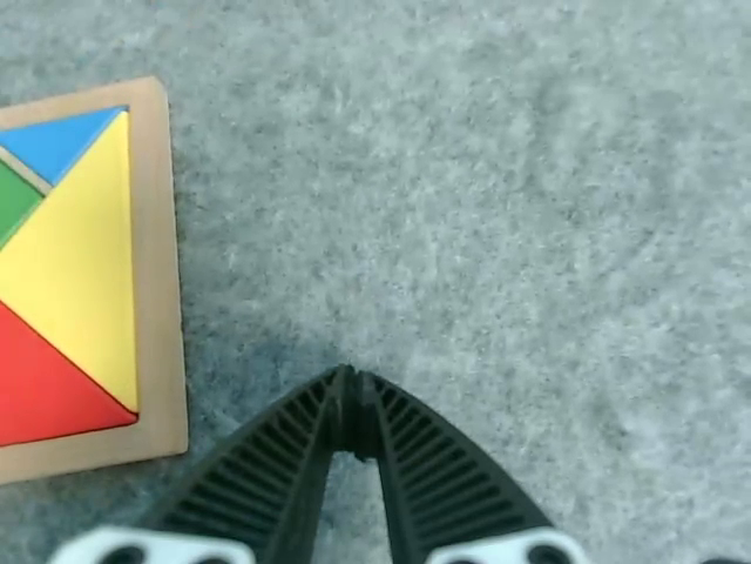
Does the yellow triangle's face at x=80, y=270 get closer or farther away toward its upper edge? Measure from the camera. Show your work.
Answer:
Normal (right, down, forward): (-0.09, -0.28, -0.95)
Result: farther away
